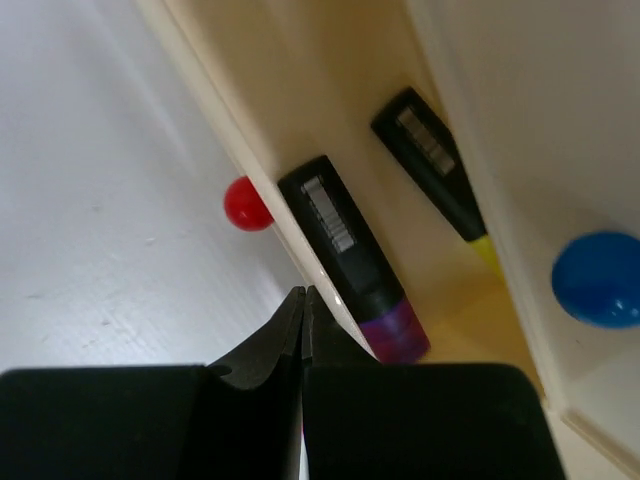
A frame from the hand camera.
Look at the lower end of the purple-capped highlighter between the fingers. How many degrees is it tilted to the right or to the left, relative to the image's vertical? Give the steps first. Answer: Ends: lower (x=411, y=363); upper (x=298, y=167)
Result: 30 degrees right.
